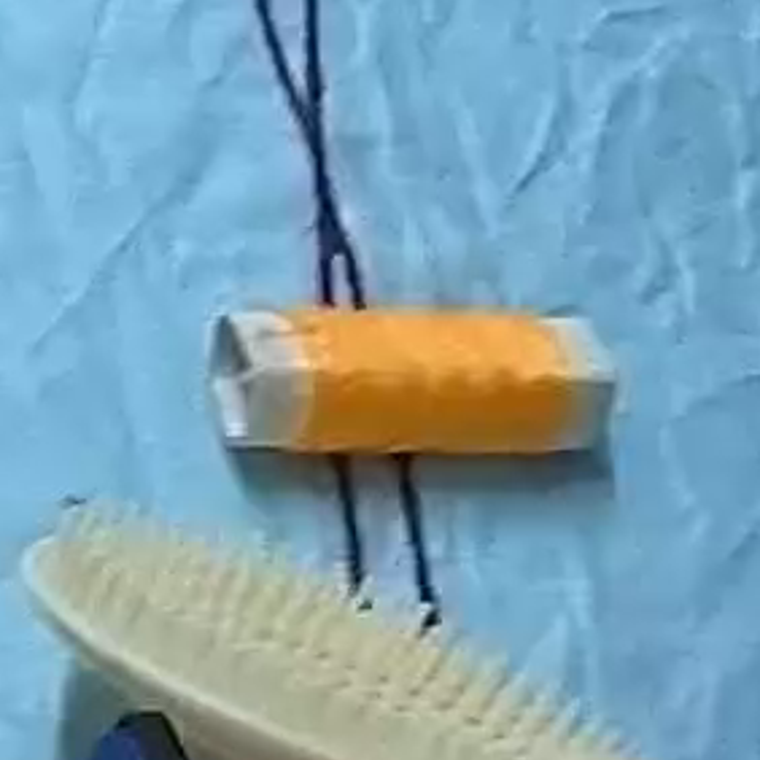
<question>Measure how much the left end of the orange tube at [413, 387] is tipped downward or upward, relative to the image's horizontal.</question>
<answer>2 degrees upward.</answer>
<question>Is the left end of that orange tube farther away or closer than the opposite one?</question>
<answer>Closer.</answer>
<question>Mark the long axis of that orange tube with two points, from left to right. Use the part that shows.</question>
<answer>[211, 381] and [613, 393]</answer>
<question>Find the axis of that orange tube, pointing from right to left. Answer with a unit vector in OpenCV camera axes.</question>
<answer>[-0.88, -0.03, -0.48]</answer>
